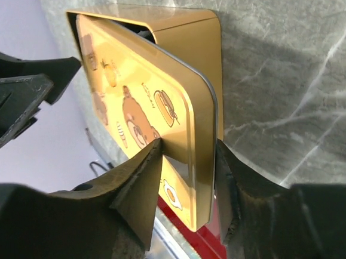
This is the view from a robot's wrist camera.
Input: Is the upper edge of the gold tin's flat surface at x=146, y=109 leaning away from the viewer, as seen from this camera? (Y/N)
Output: N
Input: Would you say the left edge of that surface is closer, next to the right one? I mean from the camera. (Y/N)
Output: N
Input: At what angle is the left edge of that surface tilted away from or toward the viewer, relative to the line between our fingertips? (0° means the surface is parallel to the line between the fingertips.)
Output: away by 52 deg
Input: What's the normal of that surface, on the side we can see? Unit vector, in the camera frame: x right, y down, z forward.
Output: [-0.84, 0.35, -0.42]
